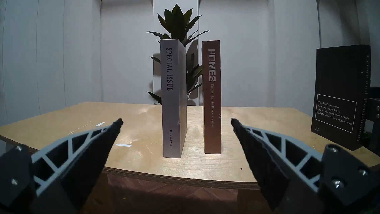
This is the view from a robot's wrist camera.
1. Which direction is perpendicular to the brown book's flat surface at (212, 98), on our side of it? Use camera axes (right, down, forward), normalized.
(-0.09, 0.23, -0.97)
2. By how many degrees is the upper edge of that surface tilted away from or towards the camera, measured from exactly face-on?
11 degrees towards the camera
